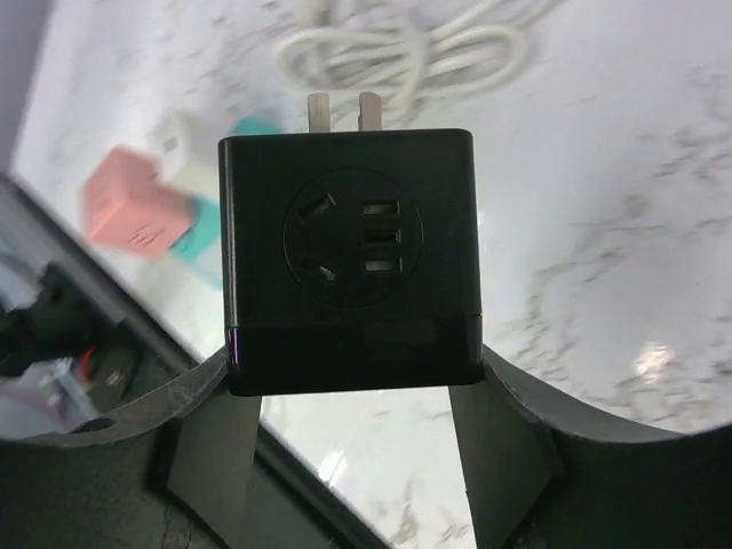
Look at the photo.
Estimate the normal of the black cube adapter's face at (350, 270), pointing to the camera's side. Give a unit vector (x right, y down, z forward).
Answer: (0.05, 0.01, -1.00)
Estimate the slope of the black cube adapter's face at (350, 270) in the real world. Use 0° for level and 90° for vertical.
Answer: 32 degrees
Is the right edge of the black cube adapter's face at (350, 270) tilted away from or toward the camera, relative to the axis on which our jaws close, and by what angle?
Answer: away by 2 degrees
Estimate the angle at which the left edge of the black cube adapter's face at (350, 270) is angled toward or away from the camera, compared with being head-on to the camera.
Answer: toward by 1 degree
